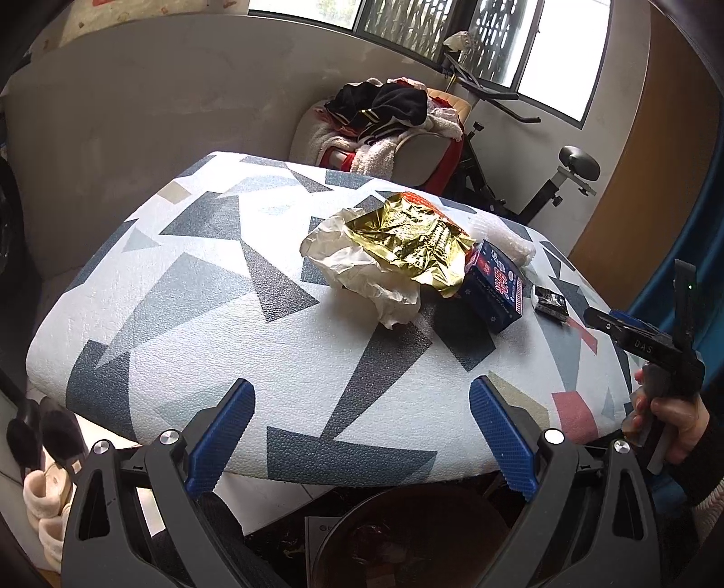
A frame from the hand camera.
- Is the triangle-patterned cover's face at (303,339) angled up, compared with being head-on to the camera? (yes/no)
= Yes
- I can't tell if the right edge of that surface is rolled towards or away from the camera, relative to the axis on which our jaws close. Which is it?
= Away
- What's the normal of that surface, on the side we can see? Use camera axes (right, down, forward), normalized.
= (0.24, -0.73, -0.64)
